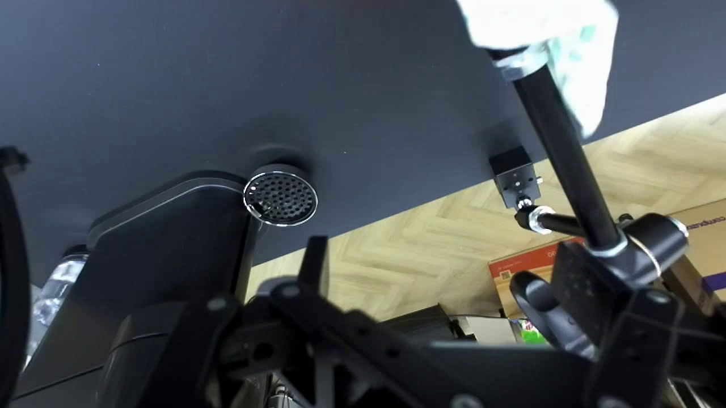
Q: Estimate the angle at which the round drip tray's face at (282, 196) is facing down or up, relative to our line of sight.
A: 44° down.
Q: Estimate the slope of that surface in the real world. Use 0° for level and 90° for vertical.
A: 2°.
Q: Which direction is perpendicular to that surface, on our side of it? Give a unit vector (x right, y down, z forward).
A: [0.05, 0.71, -0.71]
